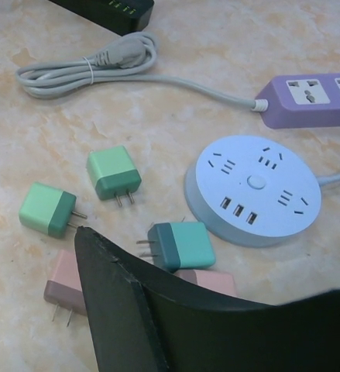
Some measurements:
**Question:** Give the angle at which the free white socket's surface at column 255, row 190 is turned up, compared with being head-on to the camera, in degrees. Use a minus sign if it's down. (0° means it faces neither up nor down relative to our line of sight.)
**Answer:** 30

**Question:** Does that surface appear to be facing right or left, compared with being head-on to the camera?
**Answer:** Right

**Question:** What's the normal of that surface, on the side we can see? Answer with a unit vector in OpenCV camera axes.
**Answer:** x=0.31, y=-0.45, z=-0.84

